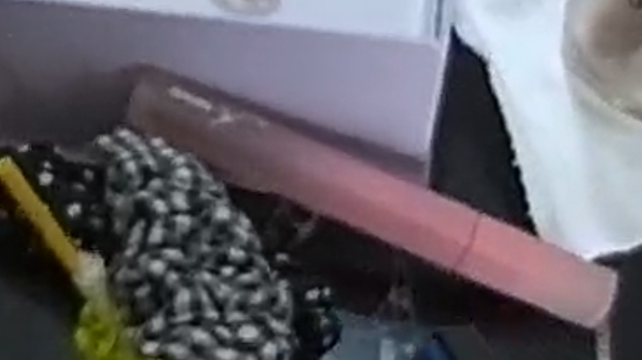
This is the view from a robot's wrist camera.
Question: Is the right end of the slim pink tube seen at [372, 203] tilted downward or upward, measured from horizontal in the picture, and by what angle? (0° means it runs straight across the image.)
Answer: Downward by 24°.

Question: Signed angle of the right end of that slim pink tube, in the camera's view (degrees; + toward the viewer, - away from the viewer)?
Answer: -4

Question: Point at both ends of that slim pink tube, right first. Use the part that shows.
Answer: [613, 310] and [131, 93]

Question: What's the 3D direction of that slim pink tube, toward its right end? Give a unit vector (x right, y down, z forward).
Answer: x=0.91, y=0.41, z=0.01

